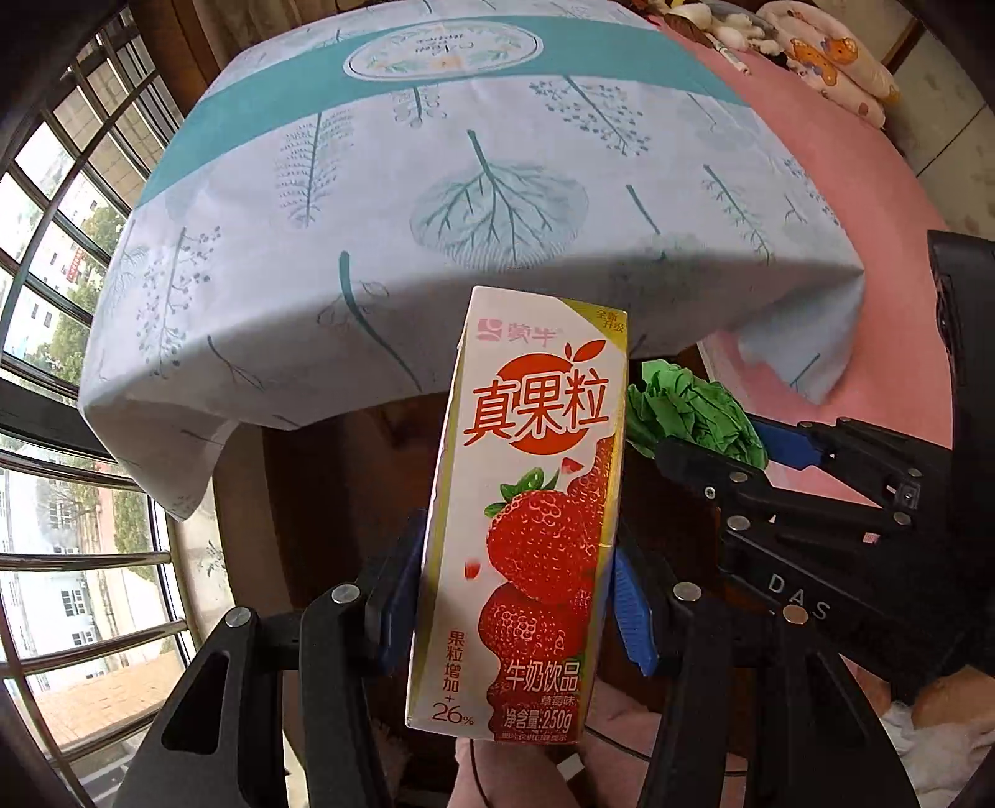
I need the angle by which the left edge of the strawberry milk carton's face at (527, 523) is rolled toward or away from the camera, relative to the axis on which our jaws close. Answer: 4° toward
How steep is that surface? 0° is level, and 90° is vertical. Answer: 2°
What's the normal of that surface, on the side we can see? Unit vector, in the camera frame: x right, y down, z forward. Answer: (0.04, -0.28, -0.96)
